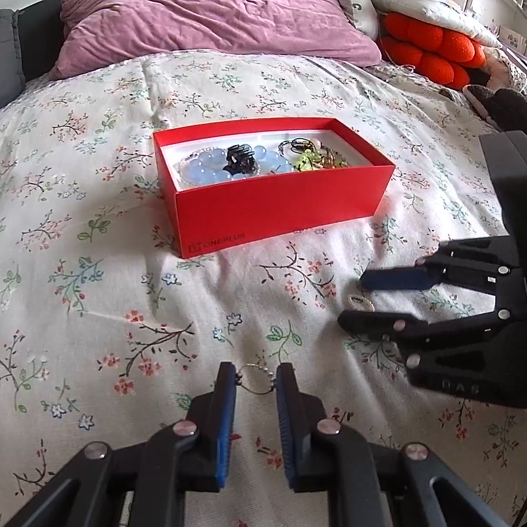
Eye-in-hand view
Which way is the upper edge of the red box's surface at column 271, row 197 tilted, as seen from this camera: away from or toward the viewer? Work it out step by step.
Normal (right, down, forward): [0.41, 0.71, -0.58]
Result: toward the viewer
